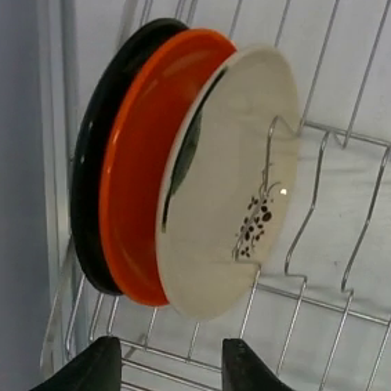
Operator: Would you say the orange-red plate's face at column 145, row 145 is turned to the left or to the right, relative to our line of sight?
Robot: right
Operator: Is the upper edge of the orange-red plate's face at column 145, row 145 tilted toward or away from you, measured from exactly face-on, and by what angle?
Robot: toward by 4 degrees
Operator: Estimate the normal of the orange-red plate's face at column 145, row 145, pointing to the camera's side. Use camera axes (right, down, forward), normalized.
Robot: (0.82, 0.11, -0.57)
